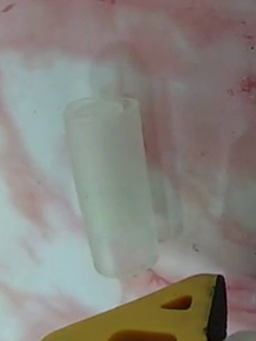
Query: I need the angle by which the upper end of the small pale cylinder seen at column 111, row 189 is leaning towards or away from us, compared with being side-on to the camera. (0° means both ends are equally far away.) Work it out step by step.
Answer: Ends: upper column 98, row 98; lower column 128, row 278
Axis, lower to upper (right, down, forward): x=-0.11, y=-0.88, z=-0.46
Result: 30° towards us.
